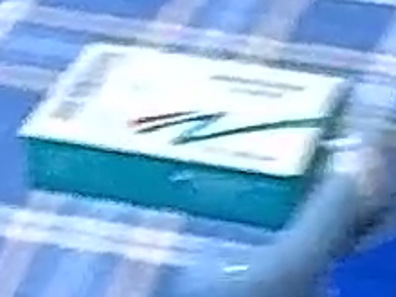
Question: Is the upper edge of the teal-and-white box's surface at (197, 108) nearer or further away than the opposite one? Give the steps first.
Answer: Normal (right, down, forward): [-0.08, -0.80, -0.60]
Result: further away

